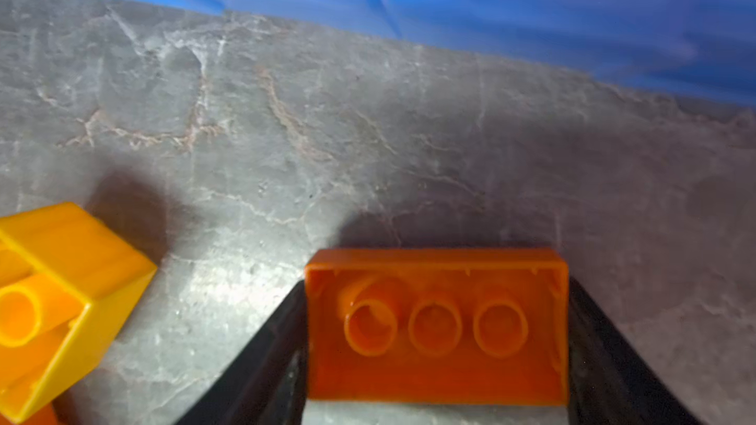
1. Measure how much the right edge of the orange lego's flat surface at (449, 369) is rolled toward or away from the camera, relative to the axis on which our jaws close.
3 degrees toward the camera.
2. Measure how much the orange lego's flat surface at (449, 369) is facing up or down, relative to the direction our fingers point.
30 degrees up.
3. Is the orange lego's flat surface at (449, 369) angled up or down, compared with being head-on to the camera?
Down.
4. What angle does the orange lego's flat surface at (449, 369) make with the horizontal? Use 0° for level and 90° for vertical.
3 degrees.
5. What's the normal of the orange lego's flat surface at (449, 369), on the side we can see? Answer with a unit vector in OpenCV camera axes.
(-0.17, 0.21, -0.96)
